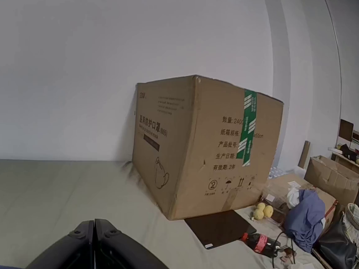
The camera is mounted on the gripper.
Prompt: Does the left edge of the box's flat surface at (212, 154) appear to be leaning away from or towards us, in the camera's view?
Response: towards

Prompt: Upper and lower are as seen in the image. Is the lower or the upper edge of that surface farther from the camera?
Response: lower

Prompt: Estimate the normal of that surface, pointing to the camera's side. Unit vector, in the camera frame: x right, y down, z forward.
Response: (0.46, 0.23, -0.86)

